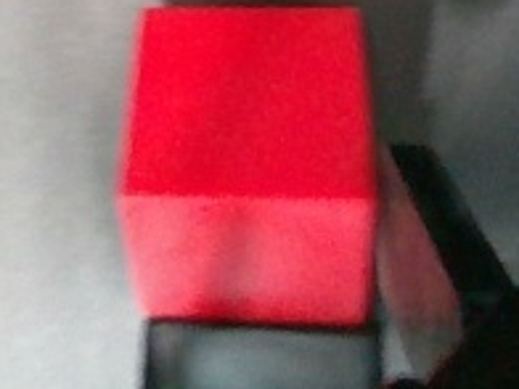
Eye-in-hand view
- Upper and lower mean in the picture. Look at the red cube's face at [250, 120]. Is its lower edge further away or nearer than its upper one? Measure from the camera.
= Nearer.
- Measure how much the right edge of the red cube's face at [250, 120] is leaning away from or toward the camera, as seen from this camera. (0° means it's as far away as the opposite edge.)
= Toward the camera by 4 degrees.
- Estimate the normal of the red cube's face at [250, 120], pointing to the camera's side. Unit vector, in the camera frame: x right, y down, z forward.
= (-0.04, -0.53, -0.84)
